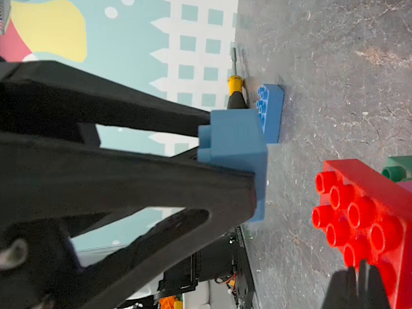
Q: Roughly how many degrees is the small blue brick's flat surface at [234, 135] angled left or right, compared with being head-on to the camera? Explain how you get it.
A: Normal (right, down, forward): x=-0.10, y=-0.81, z=-0.57
Result: 5° left.
